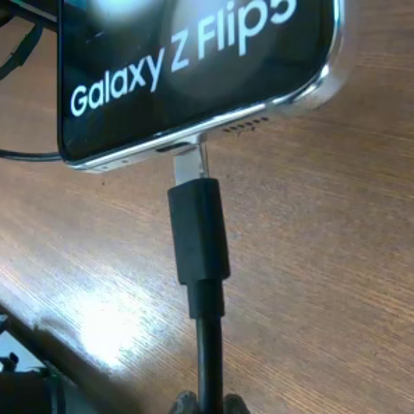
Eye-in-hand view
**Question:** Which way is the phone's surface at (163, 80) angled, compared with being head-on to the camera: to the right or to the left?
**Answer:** left

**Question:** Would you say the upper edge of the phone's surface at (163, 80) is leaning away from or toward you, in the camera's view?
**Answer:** away

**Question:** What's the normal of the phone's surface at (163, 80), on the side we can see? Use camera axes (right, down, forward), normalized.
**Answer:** (-0.66, -0.08, -0.75)

